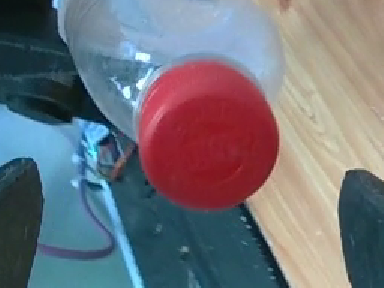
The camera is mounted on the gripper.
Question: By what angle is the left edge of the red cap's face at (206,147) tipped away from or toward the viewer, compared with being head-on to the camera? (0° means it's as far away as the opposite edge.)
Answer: Toward the viewer by 6 deg.

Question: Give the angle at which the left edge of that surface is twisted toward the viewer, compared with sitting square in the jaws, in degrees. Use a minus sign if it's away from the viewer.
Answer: 7

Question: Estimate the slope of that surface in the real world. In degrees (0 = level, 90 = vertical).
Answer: 62 deg.

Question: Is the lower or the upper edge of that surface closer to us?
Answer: The upper edge.

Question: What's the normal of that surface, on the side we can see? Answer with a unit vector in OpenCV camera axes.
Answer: (0.07, 0.32, -0.94)

